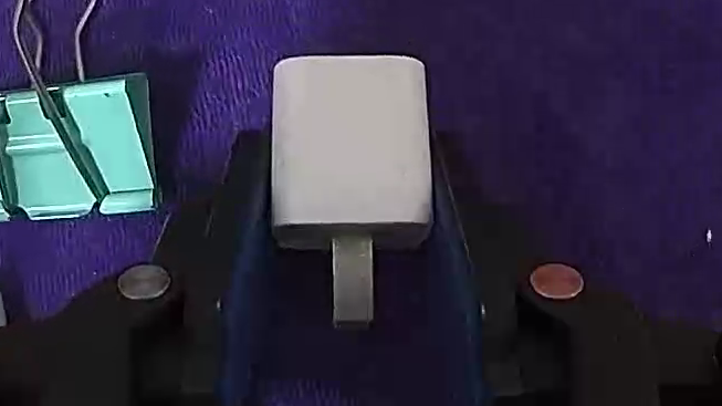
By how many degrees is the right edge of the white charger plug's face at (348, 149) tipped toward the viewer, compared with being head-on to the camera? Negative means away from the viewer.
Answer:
1
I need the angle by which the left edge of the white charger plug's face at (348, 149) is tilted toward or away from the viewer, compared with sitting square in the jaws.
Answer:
2 degrees away from the viewer
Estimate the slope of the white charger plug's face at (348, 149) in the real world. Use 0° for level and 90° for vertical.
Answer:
4 degrees
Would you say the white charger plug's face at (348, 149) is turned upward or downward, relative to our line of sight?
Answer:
upward
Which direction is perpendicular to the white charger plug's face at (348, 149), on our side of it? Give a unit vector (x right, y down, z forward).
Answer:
x=0.00, y=-0.15, z=-0.99
